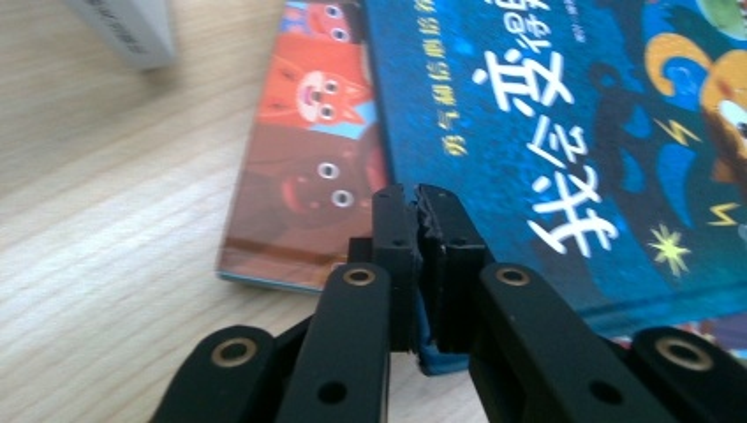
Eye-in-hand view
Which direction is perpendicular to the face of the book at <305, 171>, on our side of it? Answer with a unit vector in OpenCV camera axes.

(0.26, -0.27, -0.93)

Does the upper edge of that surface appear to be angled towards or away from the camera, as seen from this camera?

away from the camera

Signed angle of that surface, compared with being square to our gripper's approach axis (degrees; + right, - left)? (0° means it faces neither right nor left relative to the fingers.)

18

